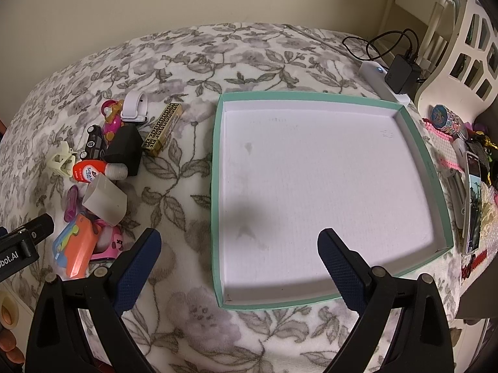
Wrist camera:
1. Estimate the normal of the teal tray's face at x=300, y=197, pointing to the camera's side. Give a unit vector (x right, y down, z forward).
(0.01, -0.39, -0.92)
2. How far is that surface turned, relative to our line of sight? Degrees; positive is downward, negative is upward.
-20
